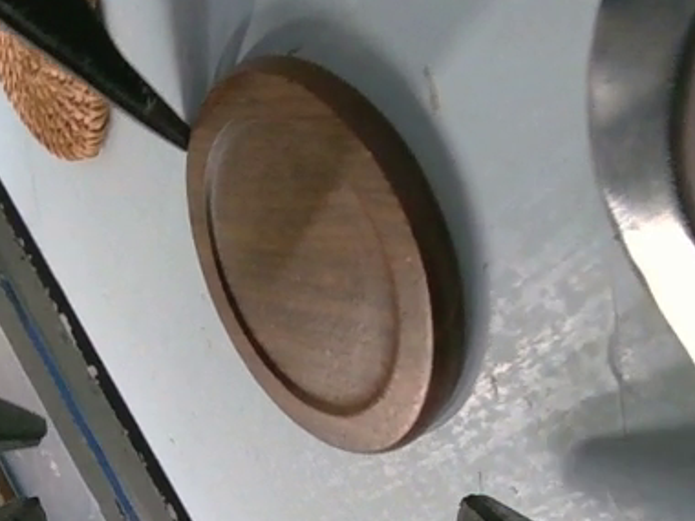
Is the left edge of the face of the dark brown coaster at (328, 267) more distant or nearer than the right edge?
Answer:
more distant
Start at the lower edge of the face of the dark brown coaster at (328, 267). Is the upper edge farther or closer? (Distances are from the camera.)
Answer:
closer
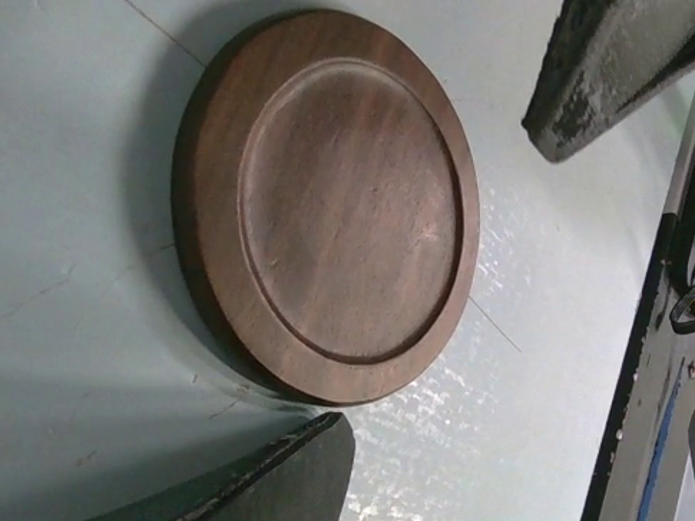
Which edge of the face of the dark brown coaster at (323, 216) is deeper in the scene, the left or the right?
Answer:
the right edge
